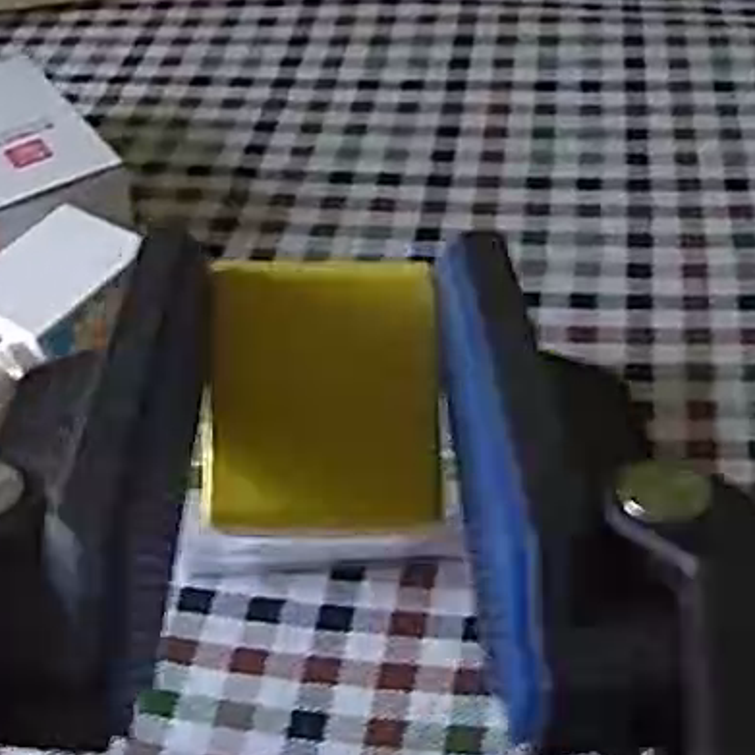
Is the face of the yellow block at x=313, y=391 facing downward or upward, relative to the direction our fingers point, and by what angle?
29 degrees up.
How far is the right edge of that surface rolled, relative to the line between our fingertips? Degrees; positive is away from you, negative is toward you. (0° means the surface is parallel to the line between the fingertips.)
-2
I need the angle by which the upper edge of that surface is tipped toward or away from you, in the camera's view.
6 degrees toward.
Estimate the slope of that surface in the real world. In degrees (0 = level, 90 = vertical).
50 degrees.
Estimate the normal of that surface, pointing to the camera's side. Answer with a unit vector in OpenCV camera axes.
(0.03, 0.10, -0.99)
